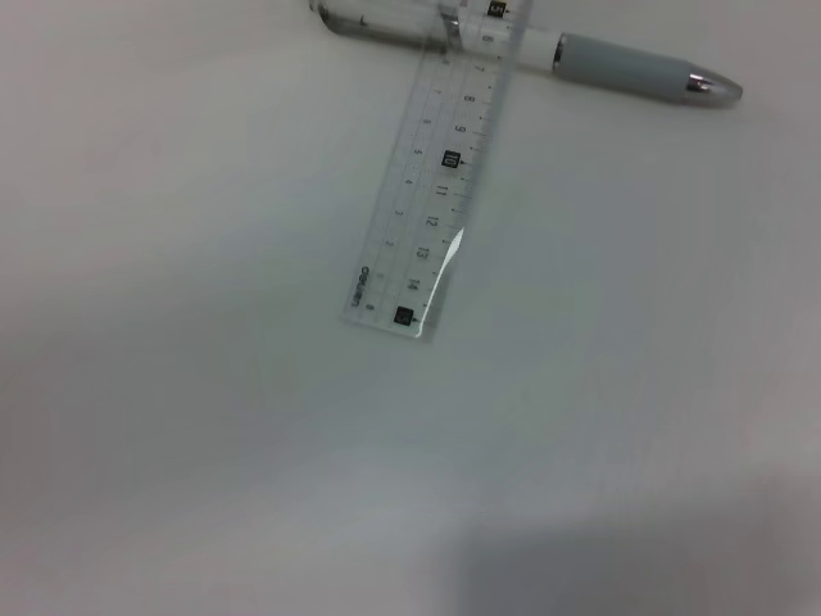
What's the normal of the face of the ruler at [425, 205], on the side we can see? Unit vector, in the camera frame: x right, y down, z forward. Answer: [-0.13, -0.29, -0.95]
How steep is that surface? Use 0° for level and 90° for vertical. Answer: 0°
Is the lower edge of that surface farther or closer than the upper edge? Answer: closer
